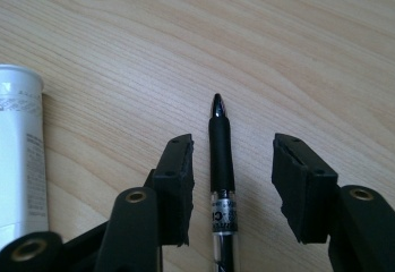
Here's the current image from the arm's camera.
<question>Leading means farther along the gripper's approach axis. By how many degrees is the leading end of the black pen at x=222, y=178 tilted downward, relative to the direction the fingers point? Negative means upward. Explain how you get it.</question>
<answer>Ends: upper x=217, y=94; lower x=228, y=271
Axis, lower to upper (right, down, forward): [-0.02, -0.92, 0.39]
Fingers: [0.05, -0.31, 0.95]
Result: -49</answer>
